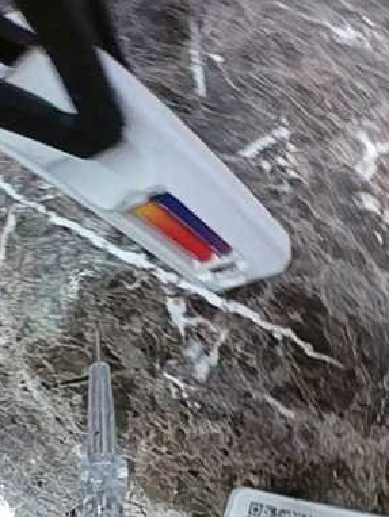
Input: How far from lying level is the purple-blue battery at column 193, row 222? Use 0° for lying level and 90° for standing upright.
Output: 53°
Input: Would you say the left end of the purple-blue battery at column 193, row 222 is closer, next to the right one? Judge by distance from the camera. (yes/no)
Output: yes
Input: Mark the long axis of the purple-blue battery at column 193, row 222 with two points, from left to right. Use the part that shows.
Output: column 157, row 192 and column 228, row 254
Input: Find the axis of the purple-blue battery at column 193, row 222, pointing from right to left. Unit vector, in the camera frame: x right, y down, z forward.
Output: [-0.57, -0.46, -0.68]
